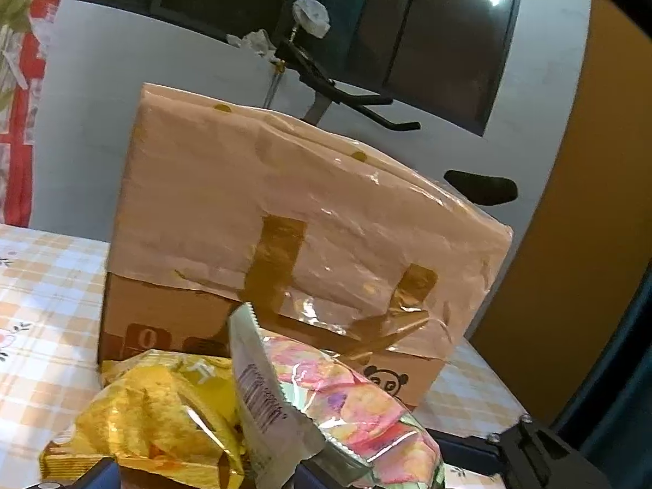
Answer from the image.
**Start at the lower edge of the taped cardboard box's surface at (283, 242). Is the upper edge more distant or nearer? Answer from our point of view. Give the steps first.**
Normal (right, down, forward): (0.21, 0.33, -0.92)
Result: nearer

